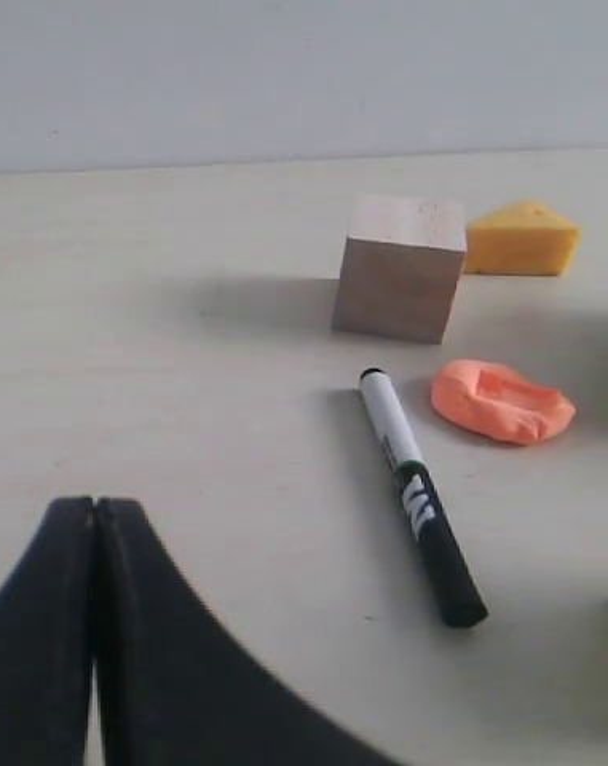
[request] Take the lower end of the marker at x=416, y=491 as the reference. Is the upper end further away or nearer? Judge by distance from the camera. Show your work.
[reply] Ends: upper x=368, y=369; lower x=469, y=626
Axis, lower to upper (right, down, forward): x=-0.16, y=-0.62, z=0.77
Result: Further away.
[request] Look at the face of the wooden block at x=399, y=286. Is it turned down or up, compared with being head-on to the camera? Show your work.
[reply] Normal (right, down, forward): x=-0.11, y=0.60, z=-0.79
Result: Down.
